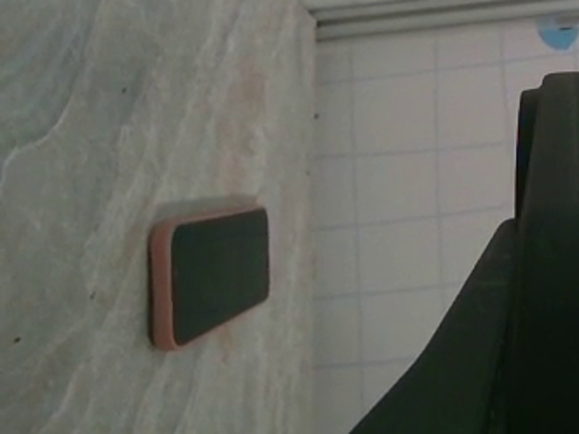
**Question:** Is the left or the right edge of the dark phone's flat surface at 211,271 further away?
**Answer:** The right edge

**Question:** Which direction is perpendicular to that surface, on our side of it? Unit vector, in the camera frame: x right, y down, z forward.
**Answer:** [0.93, -0.07, -0.35]

